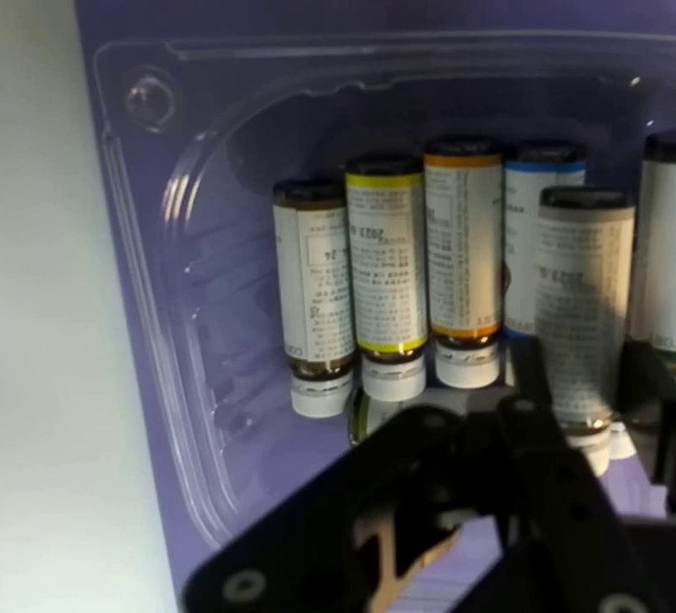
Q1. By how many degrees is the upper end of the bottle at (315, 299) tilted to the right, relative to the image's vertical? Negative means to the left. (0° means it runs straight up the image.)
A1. -3

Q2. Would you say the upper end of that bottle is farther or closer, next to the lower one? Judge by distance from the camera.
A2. closer

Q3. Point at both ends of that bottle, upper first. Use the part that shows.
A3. (309, 180) and (321, 417)

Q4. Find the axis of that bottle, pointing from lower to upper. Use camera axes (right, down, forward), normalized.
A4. x=-0.03, y=-0.94, z=-0.34

